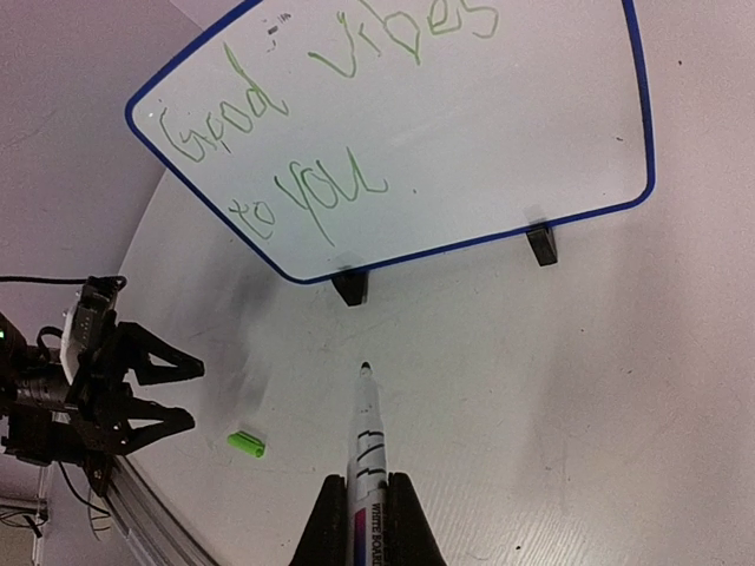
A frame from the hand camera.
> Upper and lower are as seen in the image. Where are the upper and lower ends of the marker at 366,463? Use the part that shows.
367,362 and 366,565
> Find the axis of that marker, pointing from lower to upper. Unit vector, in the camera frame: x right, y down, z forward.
(-0.02, -0.30, 0.95)
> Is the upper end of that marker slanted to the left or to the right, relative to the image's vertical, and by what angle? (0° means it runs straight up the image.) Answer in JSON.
{"direction": "none", "degrees": 0}
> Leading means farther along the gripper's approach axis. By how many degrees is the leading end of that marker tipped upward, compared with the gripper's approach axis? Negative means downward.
-9
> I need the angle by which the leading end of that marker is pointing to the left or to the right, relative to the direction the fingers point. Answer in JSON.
{"direction": "none", "degrees": 0}
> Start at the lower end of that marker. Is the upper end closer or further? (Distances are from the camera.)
further
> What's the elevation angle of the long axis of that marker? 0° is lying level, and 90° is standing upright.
40°
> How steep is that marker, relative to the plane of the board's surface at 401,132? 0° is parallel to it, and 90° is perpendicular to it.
49°
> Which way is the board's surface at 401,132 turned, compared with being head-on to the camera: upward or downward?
down
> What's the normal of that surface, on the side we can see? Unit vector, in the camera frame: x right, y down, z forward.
(-0.12, 0.83, -0.54)
